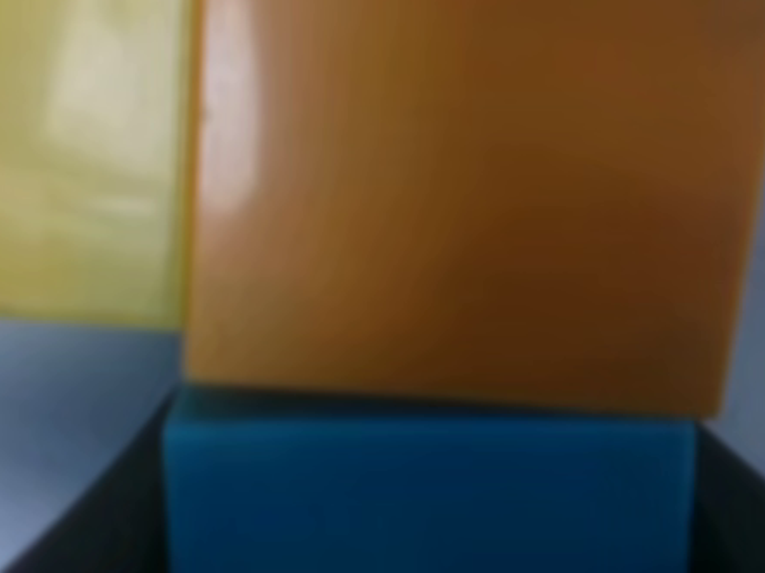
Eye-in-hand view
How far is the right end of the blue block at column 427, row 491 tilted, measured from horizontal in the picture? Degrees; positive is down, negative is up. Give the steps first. Ends: right column 700, row 493; left column 163, row 491
Result: 0
